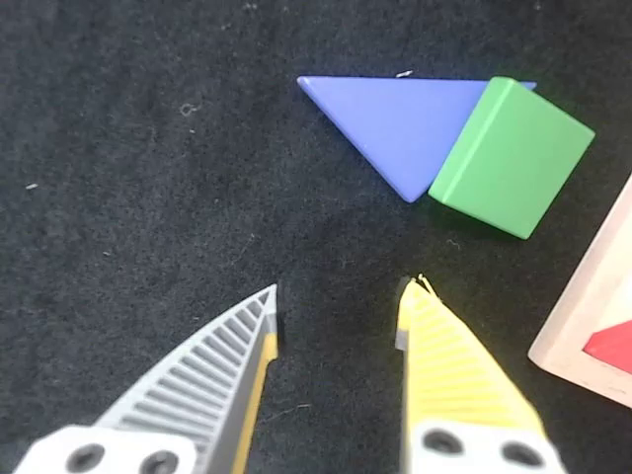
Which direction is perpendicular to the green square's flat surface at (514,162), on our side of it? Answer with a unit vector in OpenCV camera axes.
[0.10, 0.30, -0.95]
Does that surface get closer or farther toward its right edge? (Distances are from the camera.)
farther
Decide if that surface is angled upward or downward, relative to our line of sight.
downward
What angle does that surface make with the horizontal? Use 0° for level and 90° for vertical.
6°
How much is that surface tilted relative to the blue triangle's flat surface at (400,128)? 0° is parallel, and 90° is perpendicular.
7°
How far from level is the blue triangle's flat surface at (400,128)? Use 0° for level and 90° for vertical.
1°
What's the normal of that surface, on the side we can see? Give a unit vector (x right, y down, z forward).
[0.02, 0.22, -0.97]
